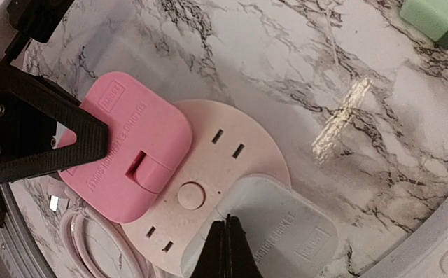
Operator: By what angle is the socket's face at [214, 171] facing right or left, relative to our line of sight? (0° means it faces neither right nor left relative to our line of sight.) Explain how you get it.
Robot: Normal (right, down, forward): (-0.19, -0.03, -0.98)
Result: Left by 13°
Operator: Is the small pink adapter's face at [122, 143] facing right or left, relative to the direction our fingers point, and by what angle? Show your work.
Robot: Normal (right, down, forward): (0.04, 0.01, -1.00)
Fingers: (-0.03, -0.55, 0.84)
Result: Right by 2°
